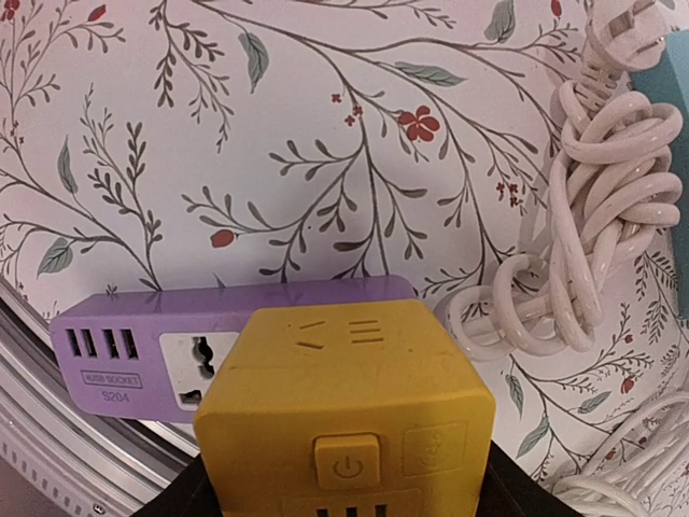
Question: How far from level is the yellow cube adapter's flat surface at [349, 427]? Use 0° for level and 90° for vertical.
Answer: 4°.

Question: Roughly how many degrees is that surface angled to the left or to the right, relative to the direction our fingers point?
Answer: 2° right.

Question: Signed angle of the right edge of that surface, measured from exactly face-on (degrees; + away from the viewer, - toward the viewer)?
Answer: 3

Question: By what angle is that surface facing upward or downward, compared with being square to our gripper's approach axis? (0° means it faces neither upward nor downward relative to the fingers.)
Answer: 17° up.

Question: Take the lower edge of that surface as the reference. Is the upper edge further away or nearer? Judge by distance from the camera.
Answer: Nearer.

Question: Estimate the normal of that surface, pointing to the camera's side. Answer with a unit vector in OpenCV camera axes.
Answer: (0.03, 0.14, -0.99)

